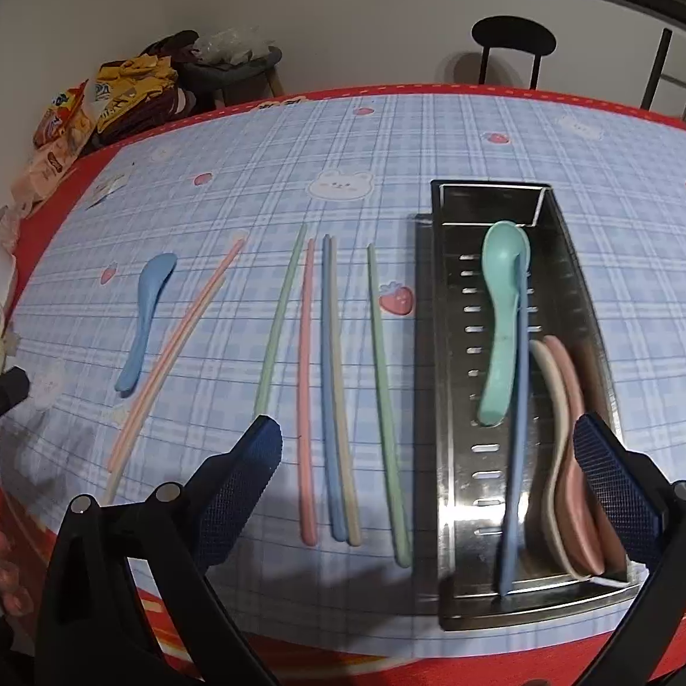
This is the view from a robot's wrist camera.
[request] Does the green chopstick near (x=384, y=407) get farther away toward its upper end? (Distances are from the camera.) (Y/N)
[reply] Y
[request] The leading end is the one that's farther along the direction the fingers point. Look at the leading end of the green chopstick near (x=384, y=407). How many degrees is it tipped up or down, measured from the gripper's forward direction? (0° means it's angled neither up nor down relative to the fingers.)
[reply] Up by 42°
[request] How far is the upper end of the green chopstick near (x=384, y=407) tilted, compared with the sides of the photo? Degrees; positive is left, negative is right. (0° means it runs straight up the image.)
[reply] 6
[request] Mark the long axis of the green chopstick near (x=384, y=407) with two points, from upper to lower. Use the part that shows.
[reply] (x=371, y=244) and (x=405, y=567)
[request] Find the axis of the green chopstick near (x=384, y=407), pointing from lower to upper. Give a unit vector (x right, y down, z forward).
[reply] x=-0.02, y=-0.87, z=0.49
